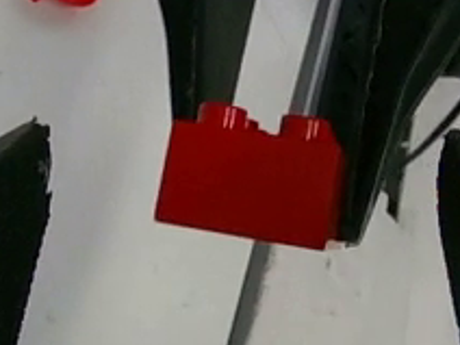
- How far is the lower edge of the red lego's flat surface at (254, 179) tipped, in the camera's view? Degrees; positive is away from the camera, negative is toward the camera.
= -7
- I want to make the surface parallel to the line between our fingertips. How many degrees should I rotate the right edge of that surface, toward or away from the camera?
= turn it 4° away from the camera
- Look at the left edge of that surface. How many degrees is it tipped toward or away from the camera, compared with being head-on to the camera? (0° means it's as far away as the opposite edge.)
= 6° away
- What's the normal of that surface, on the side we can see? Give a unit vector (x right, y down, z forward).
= (-0.13, -0.14, -0.98)
